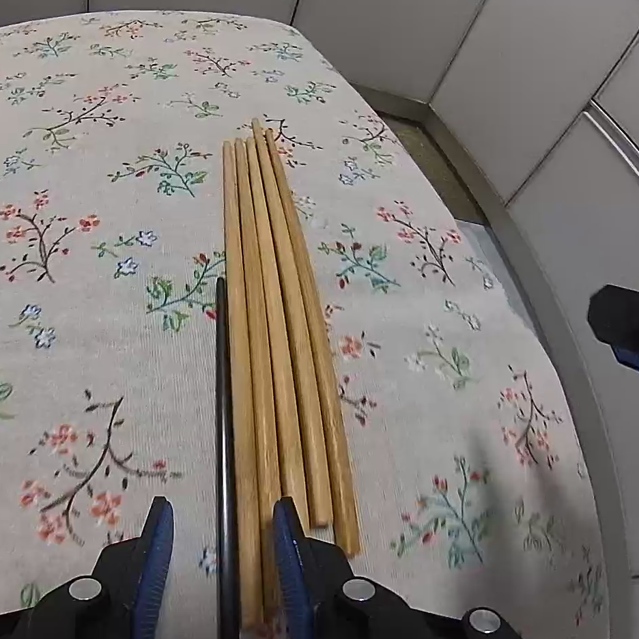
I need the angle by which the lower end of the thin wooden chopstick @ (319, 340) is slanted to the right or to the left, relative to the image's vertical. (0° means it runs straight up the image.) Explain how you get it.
Ends: lower (350, 556); upper (269, 129)
Result: To the right by 11 degrees.
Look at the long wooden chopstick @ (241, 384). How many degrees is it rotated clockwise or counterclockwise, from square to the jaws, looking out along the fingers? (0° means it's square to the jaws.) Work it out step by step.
Ends: upper (226, 140); lower (252, 628)
Axis, lower to upper (right, down, forward): [-0.13, -0.83, 0.54]
Fingers: [-0.22, -0.06, 0.97]
Result: Counterclockwise by 3 degrees.
